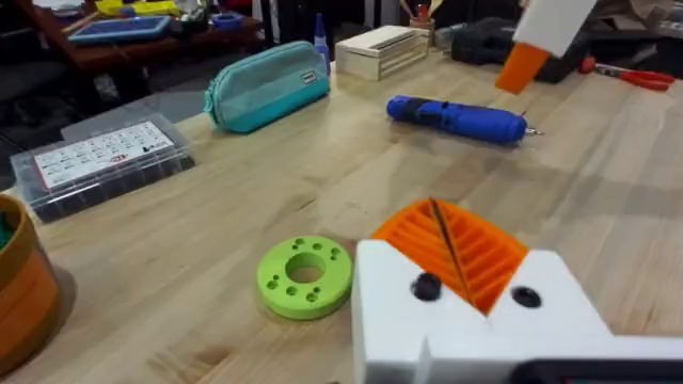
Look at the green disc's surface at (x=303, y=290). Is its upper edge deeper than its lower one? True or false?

True.

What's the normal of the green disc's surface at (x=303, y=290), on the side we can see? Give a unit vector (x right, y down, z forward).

(-0.01, -0.79, -0.62)

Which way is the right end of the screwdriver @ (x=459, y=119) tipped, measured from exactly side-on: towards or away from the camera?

Towards the camera.

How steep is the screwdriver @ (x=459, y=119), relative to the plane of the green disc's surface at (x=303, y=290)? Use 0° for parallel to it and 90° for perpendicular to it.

2°.

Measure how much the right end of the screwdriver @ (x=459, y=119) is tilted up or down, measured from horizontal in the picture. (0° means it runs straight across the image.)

Down by 11°.

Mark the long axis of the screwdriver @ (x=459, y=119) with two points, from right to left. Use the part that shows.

(x=538, y=134) and (x=387, y=105)

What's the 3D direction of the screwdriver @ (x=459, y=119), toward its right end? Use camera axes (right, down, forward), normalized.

(0.86, 0.27, -0.42)

